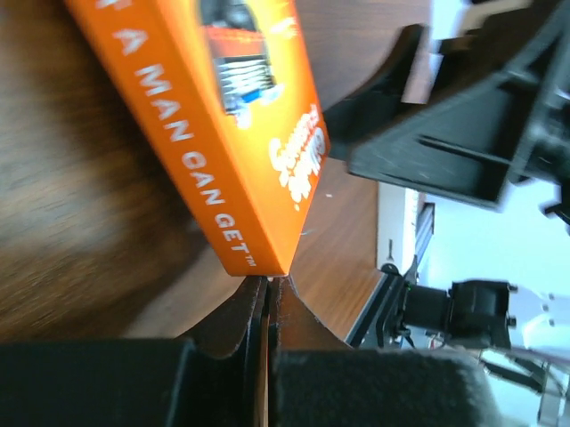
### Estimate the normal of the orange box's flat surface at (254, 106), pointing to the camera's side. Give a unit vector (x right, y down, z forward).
(0.91, -0.08, -0.41)

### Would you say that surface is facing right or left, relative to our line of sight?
Right.

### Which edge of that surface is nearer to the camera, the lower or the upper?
Lower.

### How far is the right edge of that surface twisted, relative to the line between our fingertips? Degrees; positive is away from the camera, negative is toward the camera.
66

